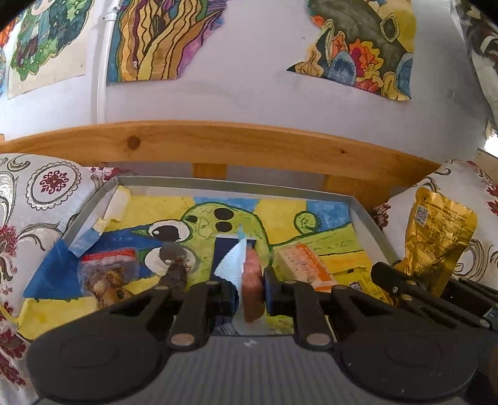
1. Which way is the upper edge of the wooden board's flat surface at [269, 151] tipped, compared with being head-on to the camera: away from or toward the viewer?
Toward the viewer.
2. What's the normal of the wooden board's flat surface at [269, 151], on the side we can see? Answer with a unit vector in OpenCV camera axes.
[0.04, 0.42, -0.91]
